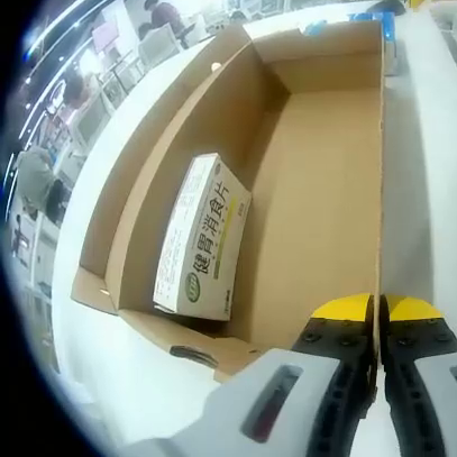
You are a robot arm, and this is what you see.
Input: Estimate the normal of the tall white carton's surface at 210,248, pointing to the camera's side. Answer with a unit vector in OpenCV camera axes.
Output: [0.79, 0.04, -0.61]
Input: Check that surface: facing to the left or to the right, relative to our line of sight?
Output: Right
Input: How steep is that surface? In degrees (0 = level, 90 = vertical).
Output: 89 deg
